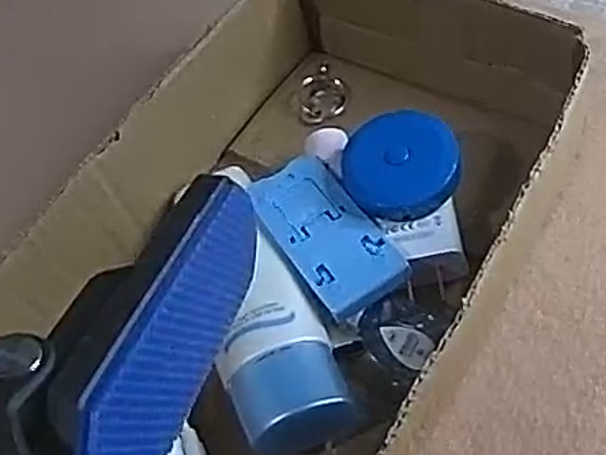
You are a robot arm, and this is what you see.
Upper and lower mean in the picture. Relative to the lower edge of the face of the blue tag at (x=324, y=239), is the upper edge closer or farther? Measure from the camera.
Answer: farther
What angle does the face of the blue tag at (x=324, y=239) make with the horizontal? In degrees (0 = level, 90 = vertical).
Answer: 3 deg
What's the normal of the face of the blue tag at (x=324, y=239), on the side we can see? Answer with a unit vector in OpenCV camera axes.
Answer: (-0.25, -0.58, -0.78)
